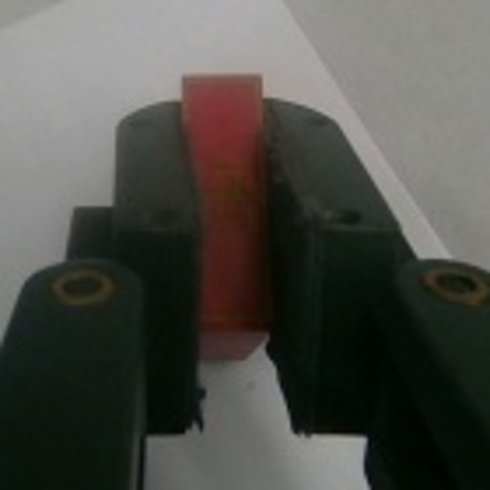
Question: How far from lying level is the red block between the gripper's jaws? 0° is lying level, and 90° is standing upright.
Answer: 8°.

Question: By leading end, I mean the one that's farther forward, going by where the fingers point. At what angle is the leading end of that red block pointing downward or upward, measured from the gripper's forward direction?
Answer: 42° upward.

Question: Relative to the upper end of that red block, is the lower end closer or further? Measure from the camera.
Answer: Closer.

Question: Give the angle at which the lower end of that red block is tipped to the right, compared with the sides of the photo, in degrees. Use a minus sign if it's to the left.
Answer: 4

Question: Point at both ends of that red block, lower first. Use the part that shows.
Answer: (241,358) and (219,76)

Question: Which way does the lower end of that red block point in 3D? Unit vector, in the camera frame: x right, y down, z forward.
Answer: x=0.07, y=0.93, z=-0.35

